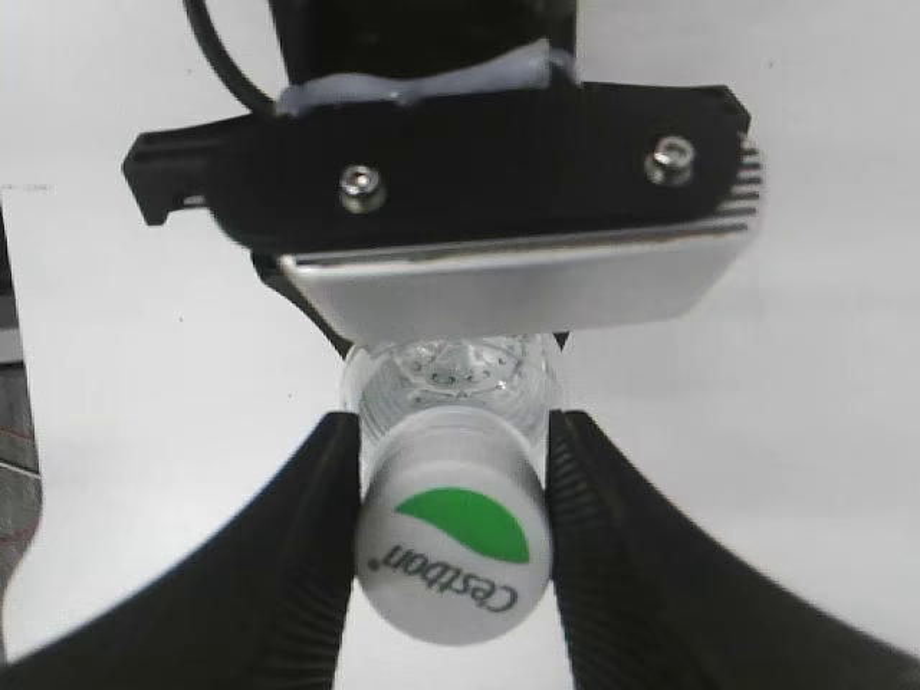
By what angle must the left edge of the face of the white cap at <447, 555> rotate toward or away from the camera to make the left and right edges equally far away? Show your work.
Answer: Normal (right, down, forward): x=-0.05, y=0.23, z=-0.97
Result: Turn it toward the camera by 5°.
